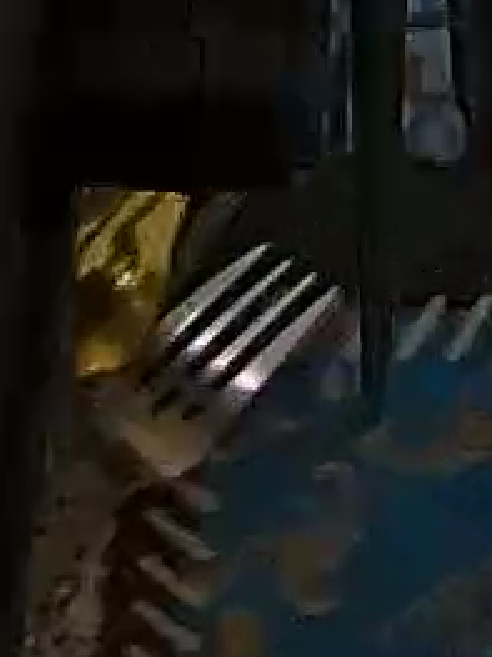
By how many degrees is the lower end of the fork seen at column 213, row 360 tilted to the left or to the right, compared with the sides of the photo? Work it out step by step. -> Ends: lower column 129, row 461; upper column 294, row 256
Result: to the left by 39 degrees
